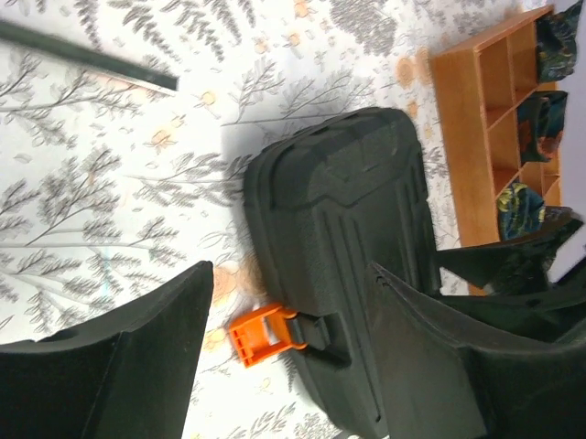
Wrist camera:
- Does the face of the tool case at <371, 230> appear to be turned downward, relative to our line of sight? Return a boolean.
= true
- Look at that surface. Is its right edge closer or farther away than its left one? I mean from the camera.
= farther away
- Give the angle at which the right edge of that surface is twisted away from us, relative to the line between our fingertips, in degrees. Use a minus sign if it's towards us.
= 40
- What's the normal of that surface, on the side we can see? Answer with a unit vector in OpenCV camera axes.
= (0.64, 0.09, -0.77)
